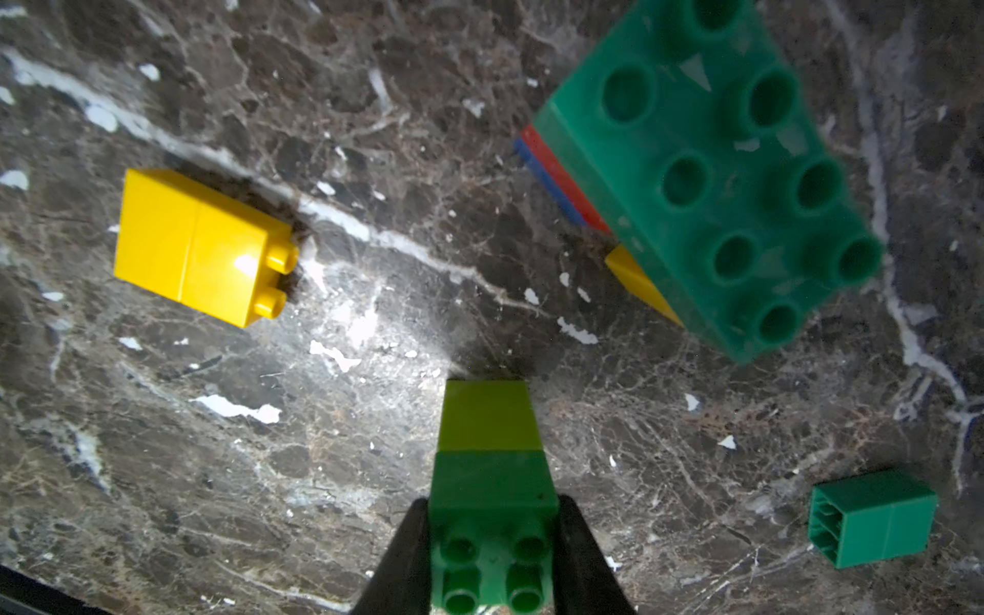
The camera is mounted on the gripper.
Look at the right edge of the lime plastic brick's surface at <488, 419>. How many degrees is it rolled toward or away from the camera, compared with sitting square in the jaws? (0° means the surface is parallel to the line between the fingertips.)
0°
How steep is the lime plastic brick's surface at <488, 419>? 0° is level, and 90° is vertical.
90°
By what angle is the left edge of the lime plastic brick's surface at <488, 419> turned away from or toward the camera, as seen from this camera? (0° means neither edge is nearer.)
1° toward the camera
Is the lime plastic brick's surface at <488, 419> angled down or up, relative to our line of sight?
Up
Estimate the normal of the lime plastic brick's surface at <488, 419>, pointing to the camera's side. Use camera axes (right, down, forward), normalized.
x=0.01, y=-0.95, z=-0.32
